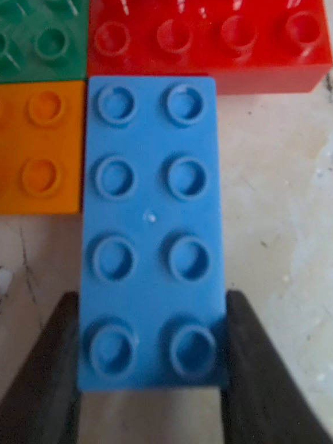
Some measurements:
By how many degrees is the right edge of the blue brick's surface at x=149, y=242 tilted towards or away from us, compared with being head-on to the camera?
1 degree away
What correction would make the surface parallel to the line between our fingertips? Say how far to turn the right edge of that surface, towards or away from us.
turn it 1 degree towards us
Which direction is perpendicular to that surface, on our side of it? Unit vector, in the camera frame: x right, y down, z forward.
x=0.05, y=-0.02, z=-1.00
